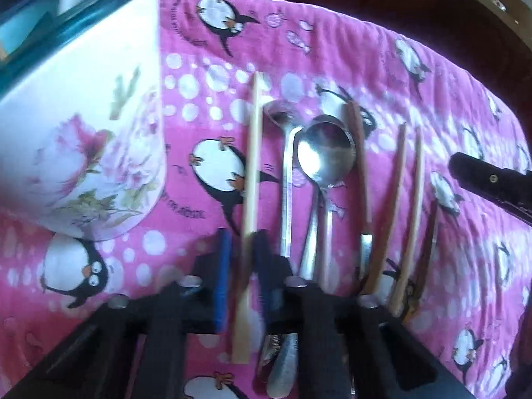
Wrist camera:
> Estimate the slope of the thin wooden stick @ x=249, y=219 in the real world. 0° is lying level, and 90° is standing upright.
1 degree.
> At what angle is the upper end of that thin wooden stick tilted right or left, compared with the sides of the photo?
4 degrees right.
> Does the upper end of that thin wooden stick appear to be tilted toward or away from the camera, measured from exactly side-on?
Away from the camera.
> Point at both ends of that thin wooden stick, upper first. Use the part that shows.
x=258, y=72 and x=237, y=363
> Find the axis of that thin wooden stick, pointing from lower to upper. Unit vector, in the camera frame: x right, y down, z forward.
(0.04, -0.92, 0.39)
